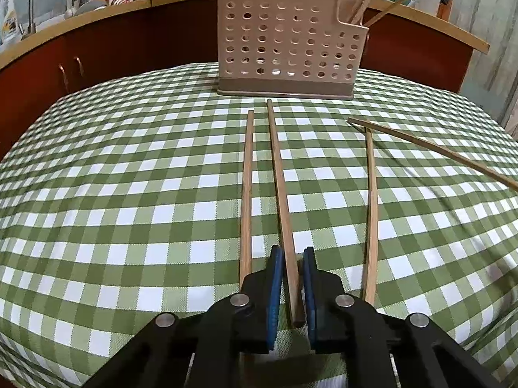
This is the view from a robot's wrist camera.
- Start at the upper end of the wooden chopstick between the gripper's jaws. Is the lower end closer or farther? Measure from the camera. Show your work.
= Ends: lower (300, 326); upper (269, 99)
Axis, upper to lower (right, down, forward): x=0.03, y=0.71, z=-0.70
Result: Closer.
